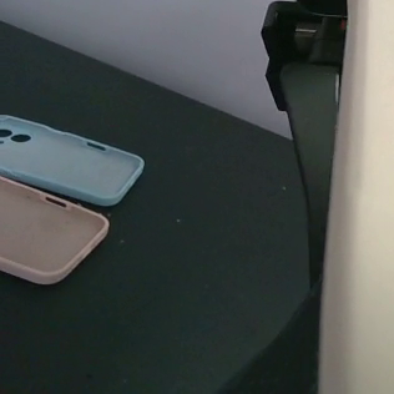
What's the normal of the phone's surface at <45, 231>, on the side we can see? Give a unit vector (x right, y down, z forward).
[0.21, -0.76, -0.62]
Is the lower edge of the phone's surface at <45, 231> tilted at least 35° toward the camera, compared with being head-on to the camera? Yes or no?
yes
